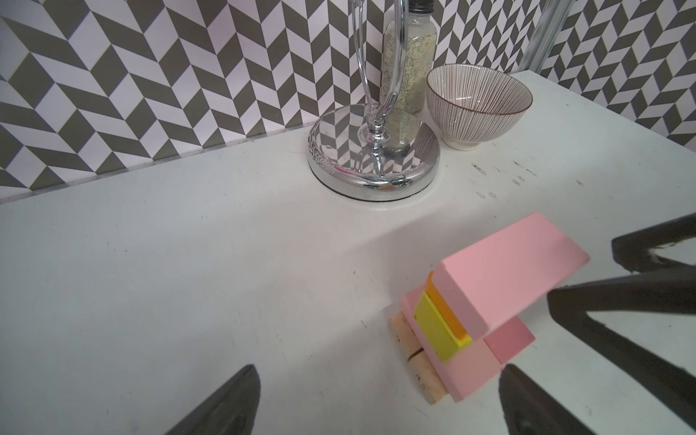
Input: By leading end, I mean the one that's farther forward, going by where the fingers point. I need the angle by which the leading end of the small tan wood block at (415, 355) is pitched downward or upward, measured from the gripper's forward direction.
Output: Up by 28 degrees.
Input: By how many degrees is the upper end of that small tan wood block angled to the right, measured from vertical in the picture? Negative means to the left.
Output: -27
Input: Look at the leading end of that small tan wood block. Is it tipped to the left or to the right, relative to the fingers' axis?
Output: Left.
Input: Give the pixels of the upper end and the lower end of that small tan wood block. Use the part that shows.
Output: (394, 314) and (438, 401)
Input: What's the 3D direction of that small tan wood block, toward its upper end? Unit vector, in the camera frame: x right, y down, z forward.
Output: (-0.37, -0.69, 0.62)
